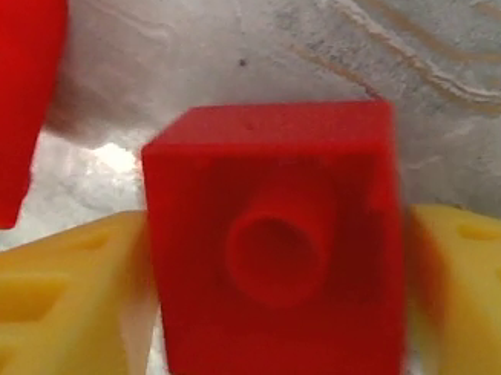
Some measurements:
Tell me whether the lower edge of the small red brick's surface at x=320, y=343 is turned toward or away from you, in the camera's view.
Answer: away from me
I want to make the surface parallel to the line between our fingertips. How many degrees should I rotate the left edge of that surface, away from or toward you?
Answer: turn it 6° toward me
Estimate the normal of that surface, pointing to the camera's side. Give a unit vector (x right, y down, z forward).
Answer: (-0.14, 0.33, -0.93)
